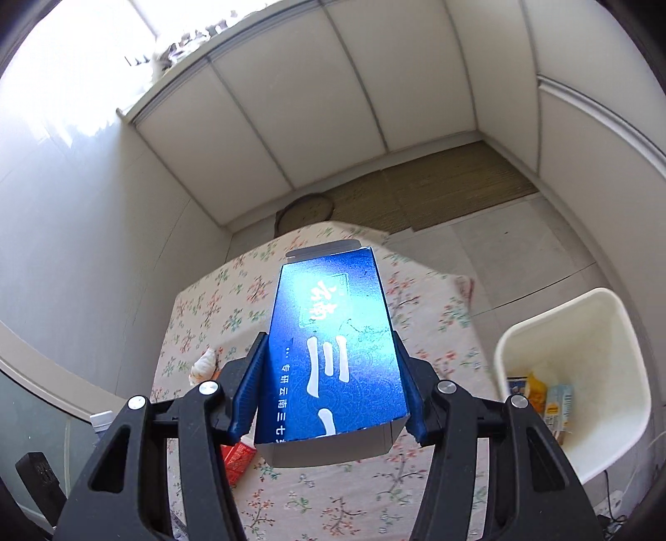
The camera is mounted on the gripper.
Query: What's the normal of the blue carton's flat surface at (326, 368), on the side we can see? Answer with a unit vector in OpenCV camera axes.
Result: [-0.14, -0.77, -0.62]
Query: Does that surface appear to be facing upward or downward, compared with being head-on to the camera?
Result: upward
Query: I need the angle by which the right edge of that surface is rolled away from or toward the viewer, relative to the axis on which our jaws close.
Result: toward the viewer by 9 degrees
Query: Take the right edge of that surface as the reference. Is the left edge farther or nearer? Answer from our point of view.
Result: farther
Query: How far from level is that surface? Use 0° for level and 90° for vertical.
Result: 20 degrees
